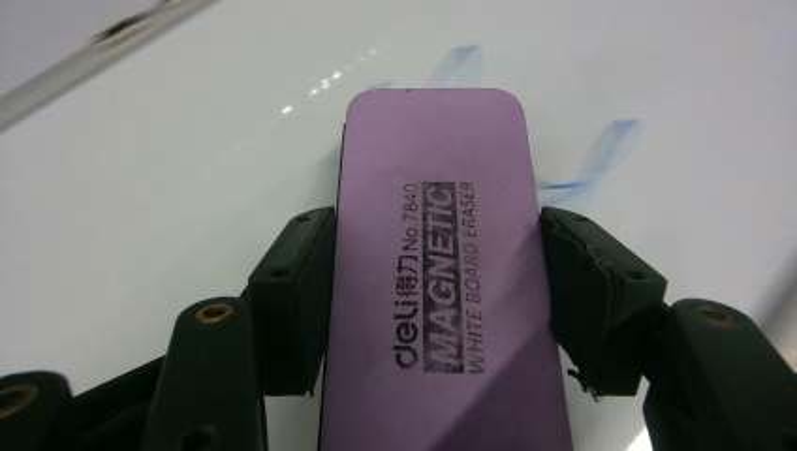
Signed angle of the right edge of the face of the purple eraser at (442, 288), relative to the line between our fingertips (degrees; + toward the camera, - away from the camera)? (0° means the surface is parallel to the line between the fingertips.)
1
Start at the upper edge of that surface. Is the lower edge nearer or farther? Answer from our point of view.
Nearer
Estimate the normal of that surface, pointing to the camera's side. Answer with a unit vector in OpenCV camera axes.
[-0.01, -0.41, -0.91]
